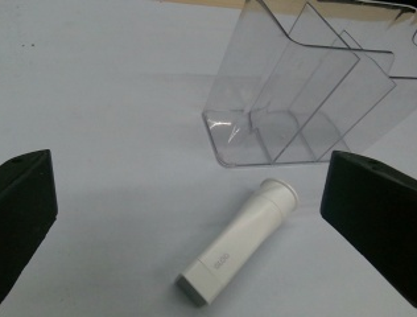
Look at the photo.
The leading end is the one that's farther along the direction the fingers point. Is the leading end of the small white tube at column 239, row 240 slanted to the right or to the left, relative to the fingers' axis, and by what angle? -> 47 degrees right
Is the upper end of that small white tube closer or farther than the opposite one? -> farther
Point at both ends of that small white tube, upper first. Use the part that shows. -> column 288, row 184 and column 188, row 297
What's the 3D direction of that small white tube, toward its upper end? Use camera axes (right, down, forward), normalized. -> x=0.62, y=-0.50, z=0.61
